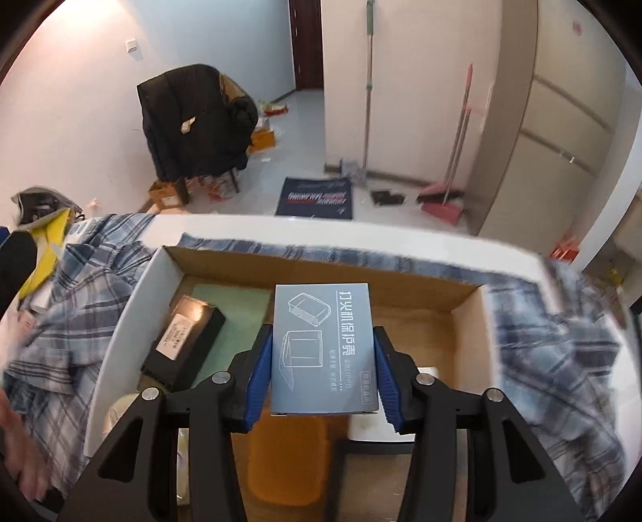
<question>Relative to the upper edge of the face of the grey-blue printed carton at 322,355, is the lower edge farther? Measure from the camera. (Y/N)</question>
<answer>N</answer>
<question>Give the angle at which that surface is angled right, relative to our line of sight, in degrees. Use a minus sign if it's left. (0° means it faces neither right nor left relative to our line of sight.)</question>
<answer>-2</answer>
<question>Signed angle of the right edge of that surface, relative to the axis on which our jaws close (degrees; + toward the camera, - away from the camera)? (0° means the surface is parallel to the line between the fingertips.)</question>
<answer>2</answer>
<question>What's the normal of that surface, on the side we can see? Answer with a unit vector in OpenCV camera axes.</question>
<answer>(-0.03, -0.55, -0.84)</answer>
